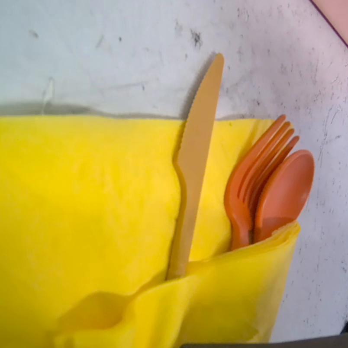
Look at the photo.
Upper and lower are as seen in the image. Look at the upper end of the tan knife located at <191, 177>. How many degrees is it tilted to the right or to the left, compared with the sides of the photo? 9° right.
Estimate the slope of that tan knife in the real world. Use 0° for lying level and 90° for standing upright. 0°.
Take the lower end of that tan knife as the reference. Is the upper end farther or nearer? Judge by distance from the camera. Farther.
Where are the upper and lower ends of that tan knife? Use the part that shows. <210, 52> and <176, 282>
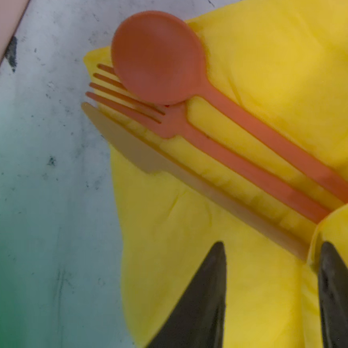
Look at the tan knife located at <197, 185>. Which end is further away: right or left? Left.
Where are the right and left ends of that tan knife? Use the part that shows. <308, 252> and <75, 111>
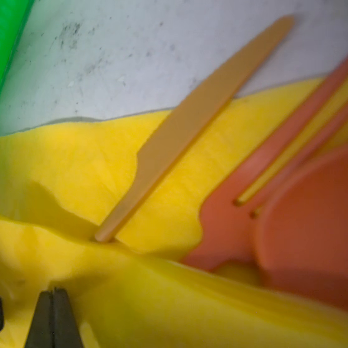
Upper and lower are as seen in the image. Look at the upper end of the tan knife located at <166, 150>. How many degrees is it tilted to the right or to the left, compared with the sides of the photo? 38° right.
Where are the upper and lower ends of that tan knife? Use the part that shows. <276, 9> and <96, 240>
